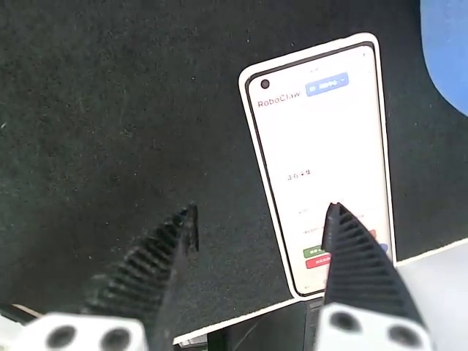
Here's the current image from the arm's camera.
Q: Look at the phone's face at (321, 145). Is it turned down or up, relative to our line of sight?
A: down
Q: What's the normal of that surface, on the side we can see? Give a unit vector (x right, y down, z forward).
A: (0.07, 0.39, -0.92)
